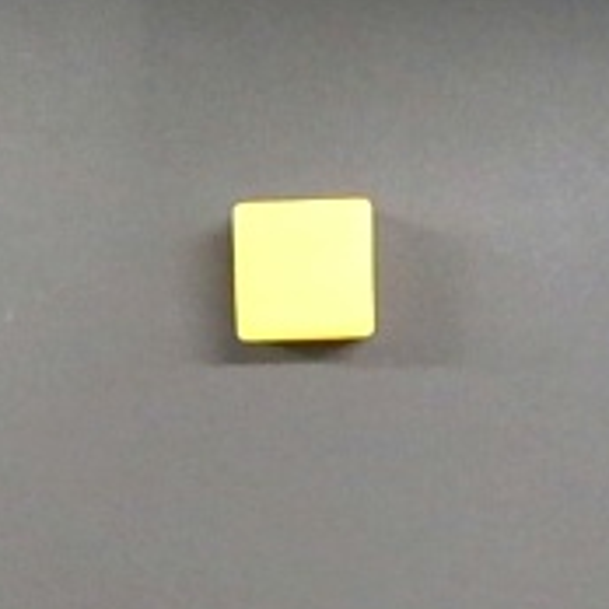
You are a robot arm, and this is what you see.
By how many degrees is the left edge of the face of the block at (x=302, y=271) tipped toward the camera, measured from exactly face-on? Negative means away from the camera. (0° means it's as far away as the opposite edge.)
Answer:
2
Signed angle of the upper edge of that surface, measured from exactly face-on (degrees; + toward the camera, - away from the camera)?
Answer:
-4
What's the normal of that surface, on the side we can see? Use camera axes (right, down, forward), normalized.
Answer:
x=0.03, y=-0.04, z=-1.00
